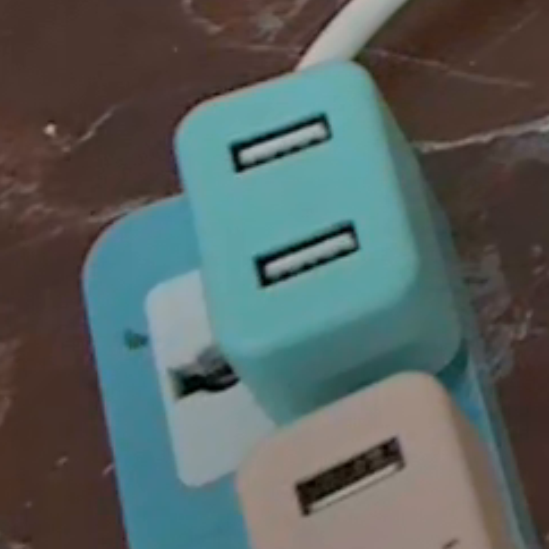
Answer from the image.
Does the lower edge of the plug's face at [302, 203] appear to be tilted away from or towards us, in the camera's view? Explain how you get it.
Normal (right, down, forward): x=-0.28, y=-0.35, z=-0.89
Result: towards
